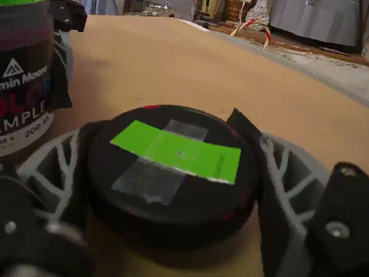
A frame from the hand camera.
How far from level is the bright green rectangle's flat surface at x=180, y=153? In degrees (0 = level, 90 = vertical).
5°
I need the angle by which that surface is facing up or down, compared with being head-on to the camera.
47° up
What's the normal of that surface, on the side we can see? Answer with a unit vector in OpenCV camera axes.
x=0.09, y=-0.77, z=-0.63
